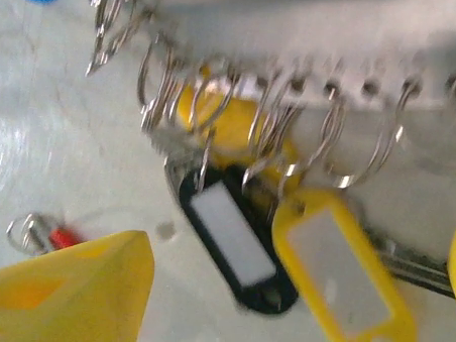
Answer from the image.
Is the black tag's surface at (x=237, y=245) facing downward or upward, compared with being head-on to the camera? down
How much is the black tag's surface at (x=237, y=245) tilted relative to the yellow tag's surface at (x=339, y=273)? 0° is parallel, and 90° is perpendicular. 1°
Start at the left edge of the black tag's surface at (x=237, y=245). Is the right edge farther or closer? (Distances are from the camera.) closer
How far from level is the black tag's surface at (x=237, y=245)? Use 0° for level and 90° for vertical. 6°
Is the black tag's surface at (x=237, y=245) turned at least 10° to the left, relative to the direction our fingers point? yes
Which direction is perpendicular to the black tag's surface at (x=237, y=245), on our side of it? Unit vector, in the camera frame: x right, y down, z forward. x=-0.46, y=0.24, z=-0.85
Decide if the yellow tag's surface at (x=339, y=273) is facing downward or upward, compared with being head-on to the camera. down
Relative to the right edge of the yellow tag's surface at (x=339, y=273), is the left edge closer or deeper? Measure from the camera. deeper
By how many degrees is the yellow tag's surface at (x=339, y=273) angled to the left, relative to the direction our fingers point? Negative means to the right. 18
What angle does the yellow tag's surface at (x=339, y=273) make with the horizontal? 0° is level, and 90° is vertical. 7°
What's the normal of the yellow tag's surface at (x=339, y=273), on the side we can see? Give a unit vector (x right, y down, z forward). x=-0.45, y=0.24, z=-0.86
